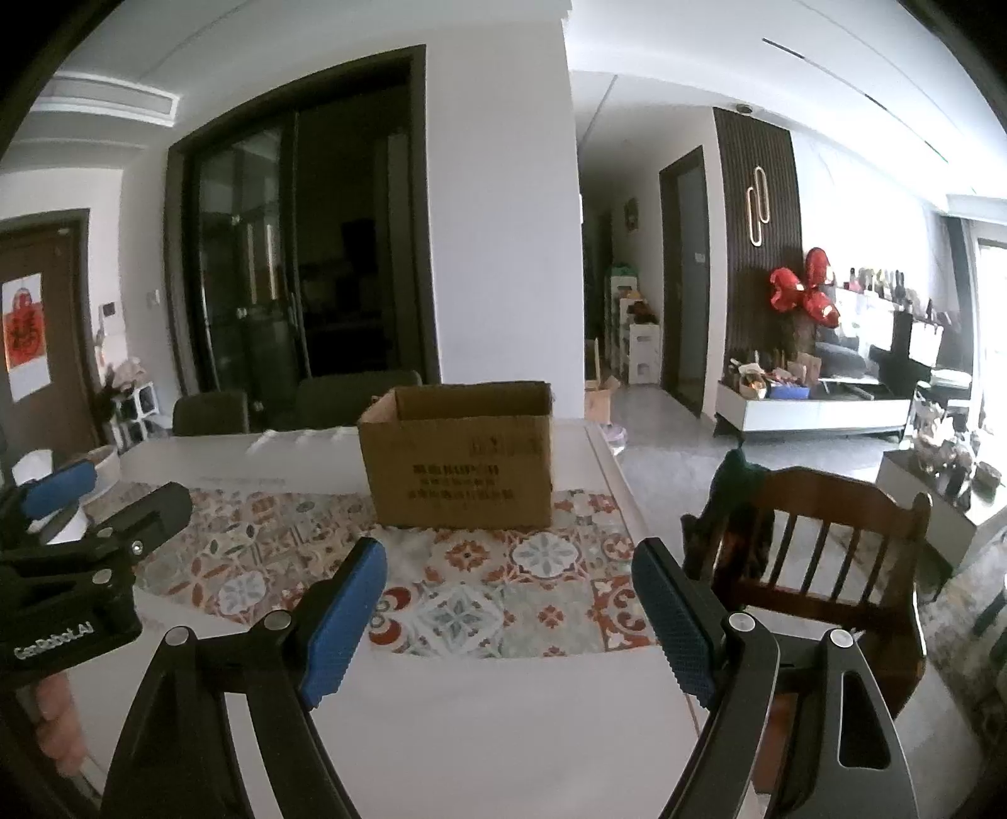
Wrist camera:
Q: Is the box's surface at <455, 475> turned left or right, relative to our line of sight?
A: left
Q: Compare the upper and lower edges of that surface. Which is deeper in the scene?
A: the lower edge
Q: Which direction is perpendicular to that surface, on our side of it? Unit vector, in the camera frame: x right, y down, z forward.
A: x=-0.09, y=0.35, z=-0.93
